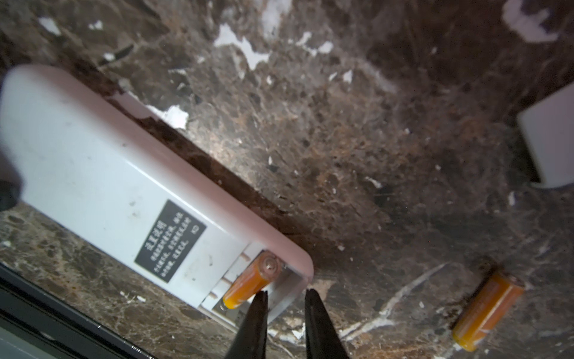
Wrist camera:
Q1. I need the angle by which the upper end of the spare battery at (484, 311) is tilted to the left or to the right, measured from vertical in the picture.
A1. 37° to the right

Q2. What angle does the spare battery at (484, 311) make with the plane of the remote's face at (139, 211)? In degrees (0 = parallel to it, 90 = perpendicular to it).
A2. 0°

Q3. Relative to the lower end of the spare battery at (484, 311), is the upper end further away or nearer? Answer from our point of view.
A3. nearer

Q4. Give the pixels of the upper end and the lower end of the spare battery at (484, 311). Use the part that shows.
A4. (511, 275) and (458, 345)

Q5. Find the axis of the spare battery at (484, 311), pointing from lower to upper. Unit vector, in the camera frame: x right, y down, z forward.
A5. [0.21, -0.92, -0.33]

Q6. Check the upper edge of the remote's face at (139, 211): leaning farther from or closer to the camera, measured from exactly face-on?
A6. closer to the camera

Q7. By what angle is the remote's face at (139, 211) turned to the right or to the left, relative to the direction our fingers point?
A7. 4° to the left

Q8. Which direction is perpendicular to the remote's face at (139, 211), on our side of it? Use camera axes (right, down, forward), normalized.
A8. [-0.05, 0.32, -0.95]

